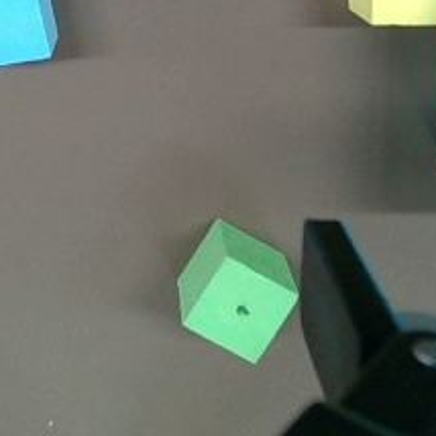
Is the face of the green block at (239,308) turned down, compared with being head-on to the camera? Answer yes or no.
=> yes
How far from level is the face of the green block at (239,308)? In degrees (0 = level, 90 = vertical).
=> 1°
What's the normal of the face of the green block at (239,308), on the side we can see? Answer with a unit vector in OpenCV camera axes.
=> (0.08, 0.42, -0.90)
